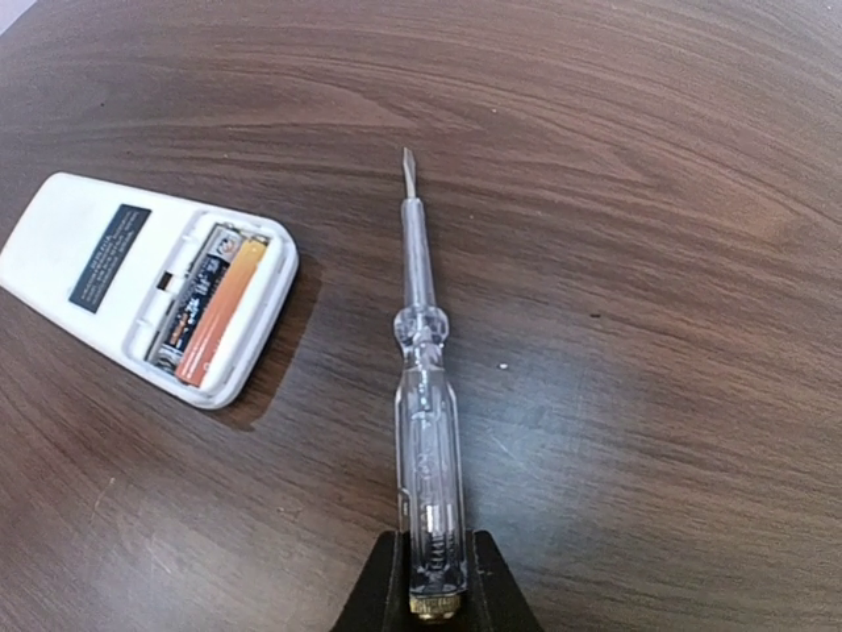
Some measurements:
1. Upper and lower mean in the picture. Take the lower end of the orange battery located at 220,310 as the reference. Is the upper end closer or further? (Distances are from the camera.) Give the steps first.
Ends: upper 258,238; lower 186,383
Axis, lower to upper (right, down, forward): x=0.34, y=-0.88, z=0.33
Result: further
